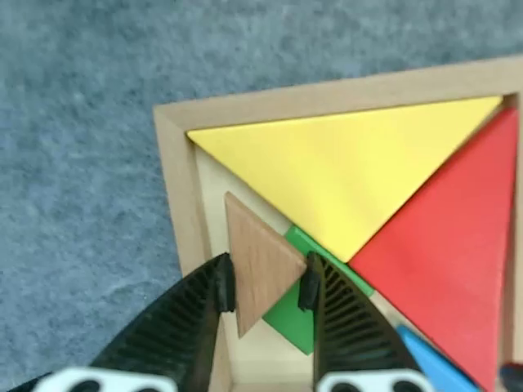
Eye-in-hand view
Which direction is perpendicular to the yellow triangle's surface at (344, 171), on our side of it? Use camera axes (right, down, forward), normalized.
(-0.16, 0.21, -0.96)

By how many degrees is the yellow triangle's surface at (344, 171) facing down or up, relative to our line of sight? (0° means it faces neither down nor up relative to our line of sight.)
9 deg down

